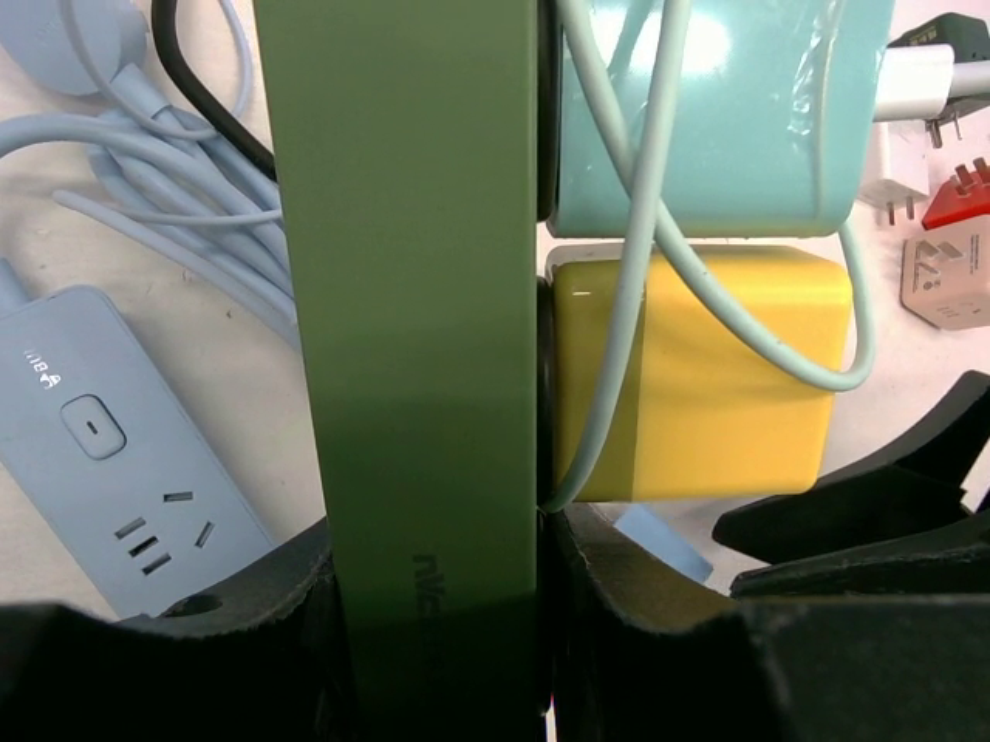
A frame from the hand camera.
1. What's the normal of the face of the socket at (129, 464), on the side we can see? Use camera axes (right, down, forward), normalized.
x=0.48, y=-0.13, z=-0.87
